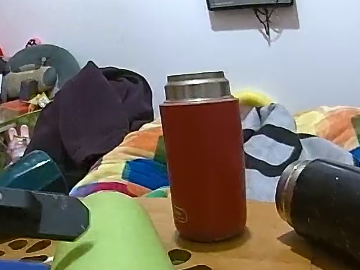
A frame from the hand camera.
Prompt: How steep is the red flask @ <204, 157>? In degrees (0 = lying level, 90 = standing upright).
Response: 88 degrees

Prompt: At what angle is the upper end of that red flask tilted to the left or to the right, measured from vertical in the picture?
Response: To the left by 5 degrees

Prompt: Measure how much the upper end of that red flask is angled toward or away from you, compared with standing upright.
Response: Away from me by 2 degrees

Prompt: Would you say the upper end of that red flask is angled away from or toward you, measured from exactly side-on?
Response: Toward me

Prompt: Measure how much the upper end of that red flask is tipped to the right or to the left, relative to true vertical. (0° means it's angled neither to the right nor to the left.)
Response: 0 degrees

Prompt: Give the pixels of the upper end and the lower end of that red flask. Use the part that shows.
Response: <195, 73> and <210, 242>

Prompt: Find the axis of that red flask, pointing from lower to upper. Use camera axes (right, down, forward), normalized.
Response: [-0.10, -0.99, -0.14]

